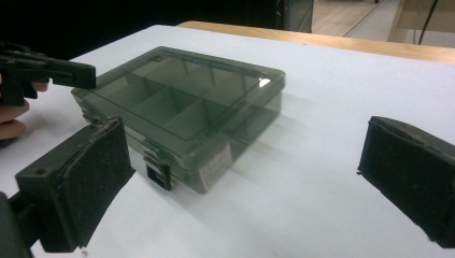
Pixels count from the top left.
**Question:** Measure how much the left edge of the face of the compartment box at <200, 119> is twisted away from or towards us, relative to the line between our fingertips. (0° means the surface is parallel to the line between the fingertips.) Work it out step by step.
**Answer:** Normal (right, down, forward): [-0.13, -0.77, -0.62]
Line between the fingertips: [1.00, 0.01, 0.01]
Result: 8 degrees away from us

